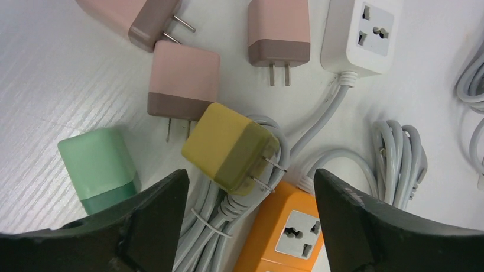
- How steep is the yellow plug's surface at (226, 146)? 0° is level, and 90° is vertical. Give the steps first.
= Normal (right, down, forward): [-0.25, -0.21, -0.95]
Up: [0.32, 0.09, -0.94]
Result: 38°
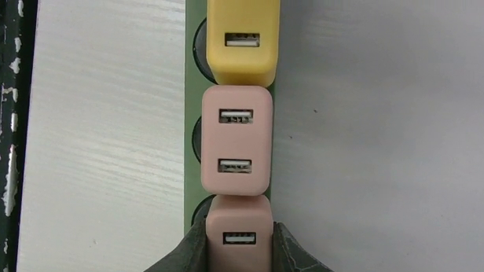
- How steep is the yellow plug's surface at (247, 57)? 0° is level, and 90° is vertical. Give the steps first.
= Normal (right, down, forward): [0.02, 0.02, -1.00]
Up: [-0.07, 0.03, -1.00]
Result: 5°
